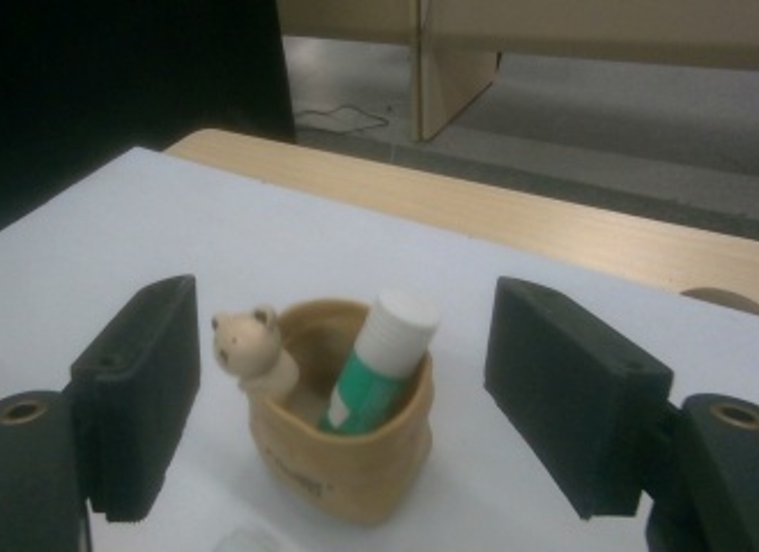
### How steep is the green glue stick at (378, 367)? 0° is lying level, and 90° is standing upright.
56°

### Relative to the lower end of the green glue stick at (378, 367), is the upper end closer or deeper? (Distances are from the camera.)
closer

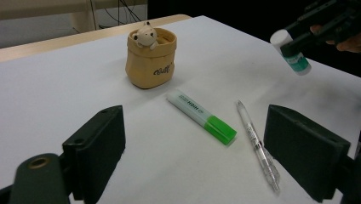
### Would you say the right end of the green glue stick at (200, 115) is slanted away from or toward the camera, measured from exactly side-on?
toward

